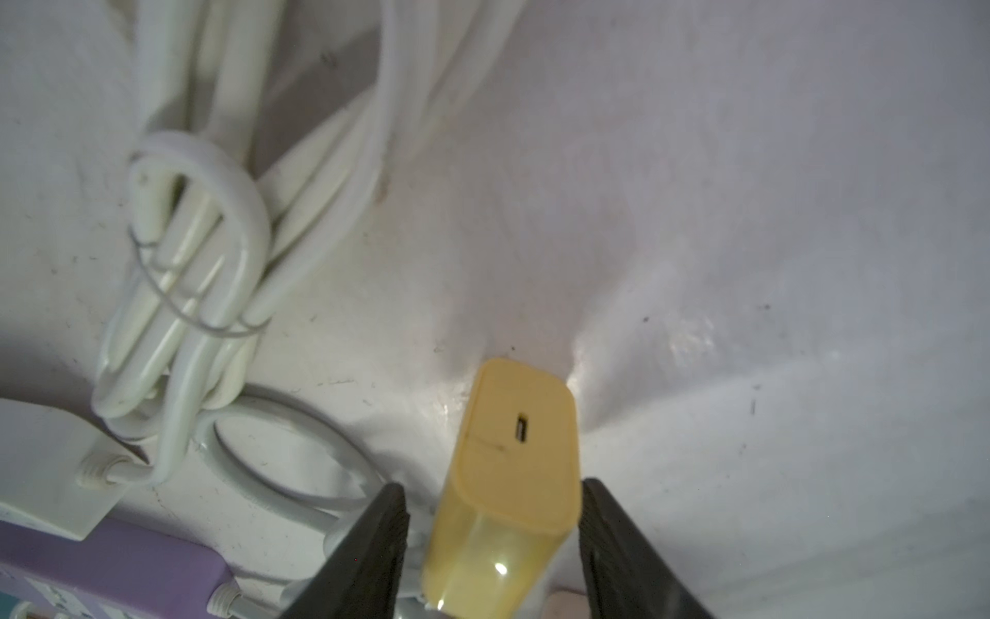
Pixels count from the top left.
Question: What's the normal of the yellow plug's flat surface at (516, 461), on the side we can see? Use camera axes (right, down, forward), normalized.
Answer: (0.25, -0.78, -0.57)

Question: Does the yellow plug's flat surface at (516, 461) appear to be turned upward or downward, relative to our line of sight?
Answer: Upward

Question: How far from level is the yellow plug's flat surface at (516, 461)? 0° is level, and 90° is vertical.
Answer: 86°

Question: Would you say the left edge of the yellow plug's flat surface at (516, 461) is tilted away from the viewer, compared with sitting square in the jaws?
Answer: No

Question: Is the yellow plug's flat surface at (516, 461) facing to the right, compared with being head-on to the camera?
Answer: Yes

